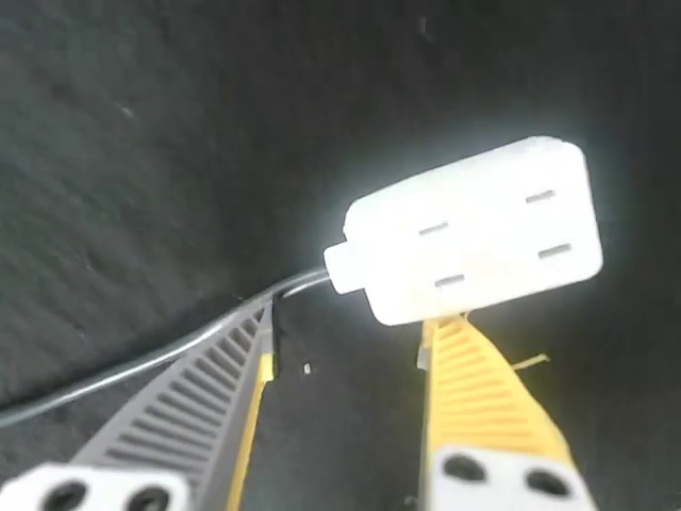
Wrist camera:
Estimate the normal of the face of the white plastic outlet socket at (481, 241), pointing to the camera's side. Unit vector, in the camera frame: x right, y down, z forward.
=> [-0.16, 0.41, -0.90]
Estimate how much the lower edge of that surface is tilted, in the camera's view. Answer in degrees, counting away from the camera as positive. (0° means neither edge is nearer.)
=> 22
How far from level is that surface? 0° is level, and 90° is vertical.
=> 11°.
